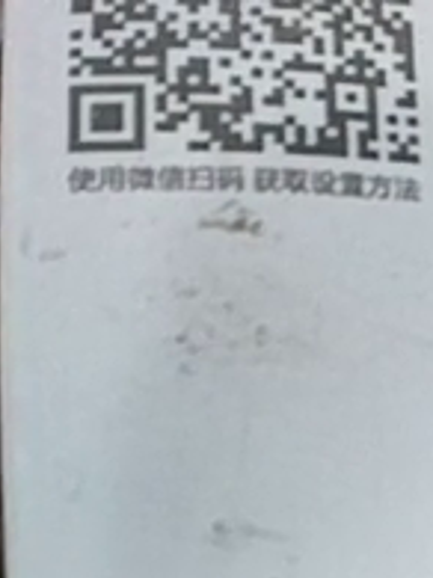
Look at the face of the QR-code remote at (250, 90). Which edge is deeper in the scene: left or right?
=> Right
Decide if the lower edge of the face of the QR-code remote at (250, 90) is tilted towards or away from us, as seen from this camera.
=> Towards
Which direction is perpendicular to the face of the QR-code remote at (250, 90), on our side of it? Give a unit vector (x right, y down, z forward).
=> (0.16, -0.22, -0.96)
